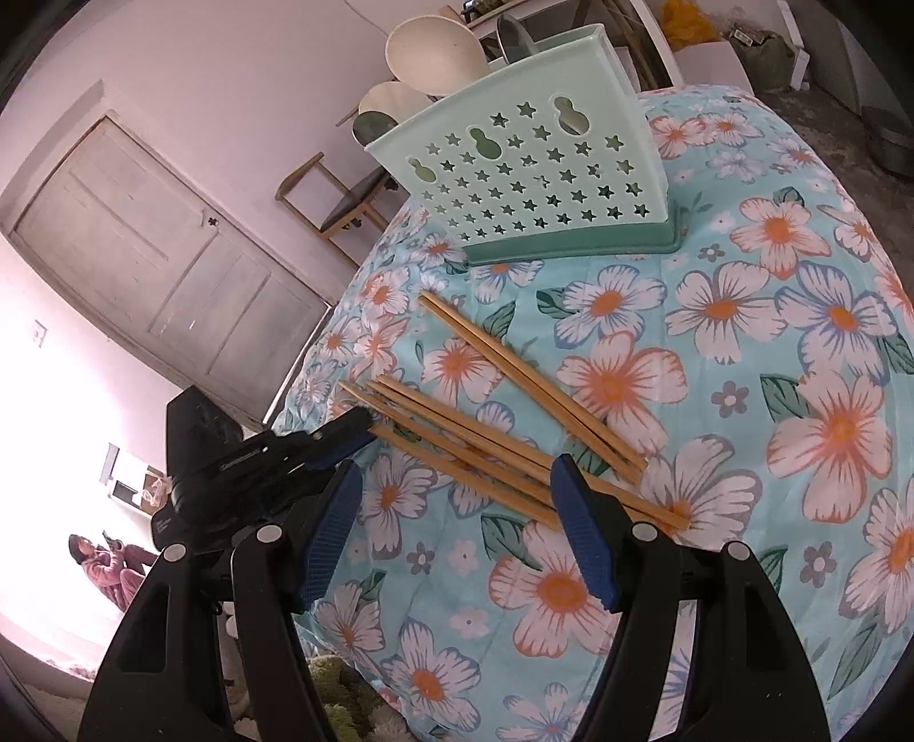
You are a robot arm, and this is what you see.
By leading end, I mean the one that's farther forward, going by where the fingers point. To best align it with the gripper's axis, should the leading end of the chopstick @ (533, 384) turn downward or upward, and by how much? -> turn it down by 18°
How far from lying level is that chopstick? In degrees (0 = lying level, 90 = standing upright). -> 1°
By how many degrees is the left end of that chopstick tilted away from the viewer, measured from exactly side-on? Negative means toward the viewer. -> 46
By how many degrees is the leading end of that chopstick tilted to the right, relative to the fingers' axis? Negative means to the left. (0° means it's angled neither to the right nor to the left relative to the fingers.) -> -28
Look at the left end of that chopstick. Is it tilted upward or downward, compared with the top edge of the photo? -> up
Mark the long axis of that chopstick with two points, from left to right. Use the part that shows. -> (420, 294) and (642, 477)
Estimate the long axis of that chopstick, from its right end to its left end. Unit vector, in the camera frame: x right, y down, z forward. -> x=-0.47, y=-0.47, z=0.75
